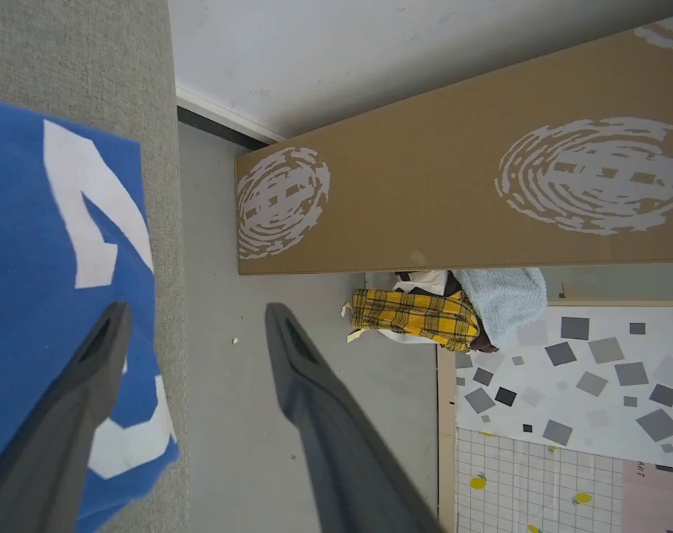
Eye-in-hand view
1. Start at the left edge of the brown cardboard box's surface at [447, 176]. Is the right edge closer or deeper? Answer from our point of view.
closer
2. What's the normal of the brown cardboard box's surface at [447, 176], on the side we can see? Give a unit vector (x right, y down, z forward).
[-0.44, -0.01, -0.90]
